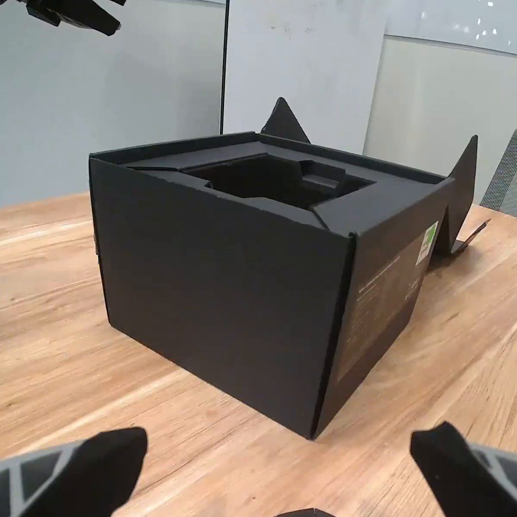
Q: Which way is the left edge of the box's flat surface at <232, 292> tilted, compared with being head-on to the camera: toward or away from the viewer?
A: Away from the viewer
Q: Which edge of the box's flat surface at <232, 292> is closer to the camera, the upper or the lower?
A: The upper edge
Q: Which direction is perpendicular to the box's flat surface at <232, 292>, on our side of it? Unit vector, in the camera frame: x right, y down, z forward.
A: (-0.59, 0.31, -0.75)
